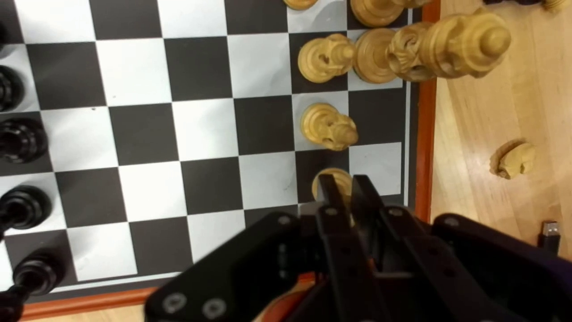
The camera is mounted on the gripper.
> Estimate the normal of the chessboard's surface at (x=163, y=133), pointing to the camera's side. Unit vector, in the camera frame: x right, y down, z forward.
x=0.14, y=0.21, z=-0.97
